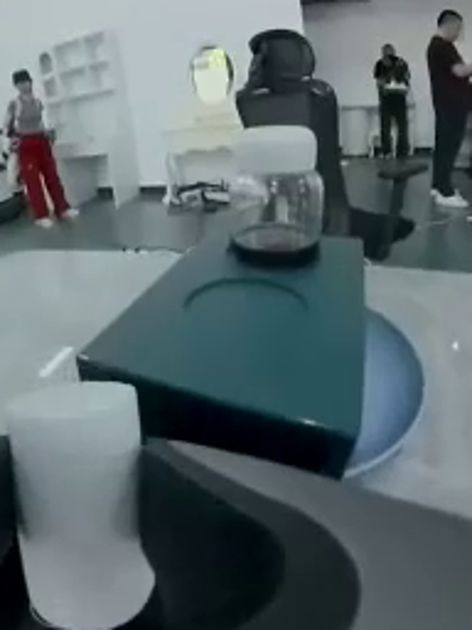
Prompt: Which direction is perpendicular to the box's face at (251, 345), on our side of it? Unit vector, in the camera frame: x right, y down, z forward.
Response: x=0.05, y=-0.86, z=-0.51

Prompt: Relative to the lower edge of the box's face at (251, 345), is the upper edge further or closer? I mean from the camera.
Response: Further

